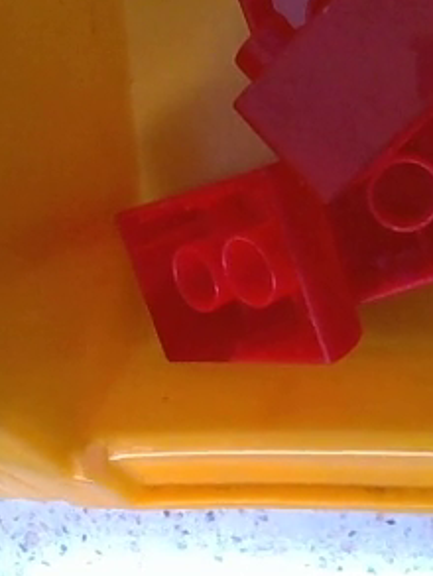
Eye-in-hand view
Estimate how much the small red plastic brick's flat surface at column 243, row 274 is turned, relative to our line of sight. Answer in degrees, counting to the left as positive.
48
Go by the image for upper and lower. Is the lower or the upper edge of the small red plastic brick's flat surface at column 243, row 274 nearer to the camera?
the upper edge
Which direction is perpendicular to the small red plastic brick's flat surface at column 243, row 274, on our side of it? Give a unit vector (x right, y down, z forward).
(-0.72, 0.35, -0.60)
